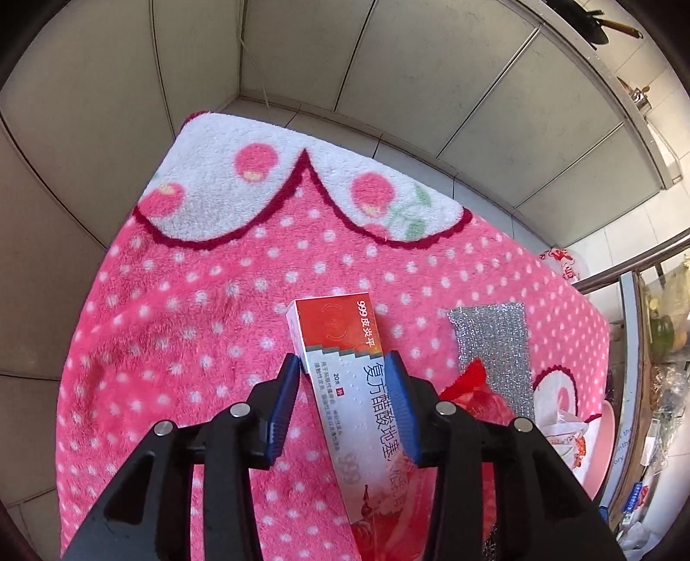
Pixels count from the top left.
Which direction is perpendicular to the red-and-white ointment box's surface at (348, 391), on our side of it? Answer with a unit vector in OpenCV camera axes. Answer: x=0.30, y=-0.34, z=-0.89
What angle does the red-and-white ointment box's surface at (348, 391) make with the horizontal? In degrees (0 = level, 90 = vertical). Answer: 4 degrees
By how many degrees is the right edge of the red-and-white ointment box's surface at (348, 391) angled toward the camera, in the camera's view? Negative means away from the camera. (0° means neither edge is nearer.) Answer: -18
